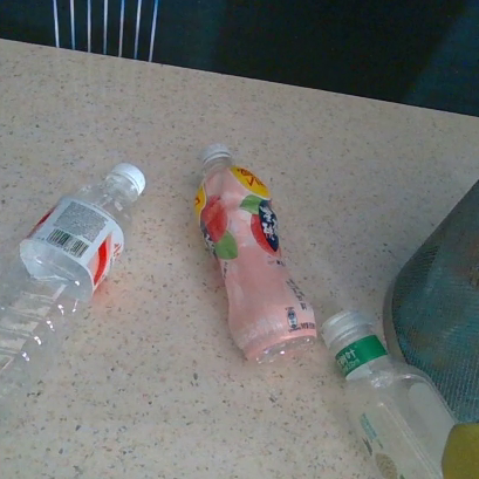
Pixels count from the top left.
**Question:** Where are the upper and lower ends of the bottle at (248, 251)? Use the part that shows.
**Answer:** (214, 144) and (280, 357)

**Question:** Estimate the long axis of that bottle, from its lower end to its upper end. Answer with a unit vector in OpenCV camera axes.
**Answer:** (-0.26, -0.84, 0.47)

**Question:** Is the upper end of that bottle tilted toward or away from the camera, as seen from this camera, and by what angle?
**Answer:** away by 28°

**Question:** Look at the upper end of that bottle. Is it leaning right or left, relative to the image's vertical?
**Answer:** left

